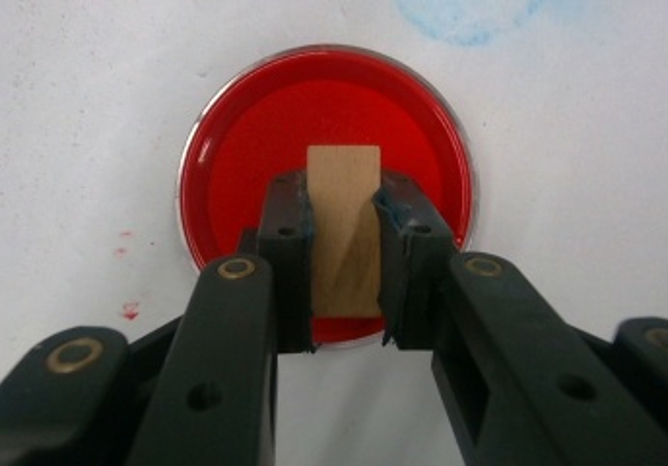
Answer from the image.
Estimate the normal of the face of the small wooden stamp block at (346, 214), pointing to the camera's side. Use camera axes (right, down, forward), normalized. (0.02, 0.09, -1.00)
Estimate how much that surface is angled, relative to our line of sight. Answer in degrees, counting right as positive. 3
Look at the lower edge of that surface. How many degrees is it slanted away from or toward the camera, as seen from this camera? Away from the camera by 3°
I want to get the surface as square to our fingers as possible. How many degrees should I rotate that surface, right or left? Turn it right by 1°
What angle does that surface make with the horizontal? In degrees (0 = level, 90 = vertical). 6°
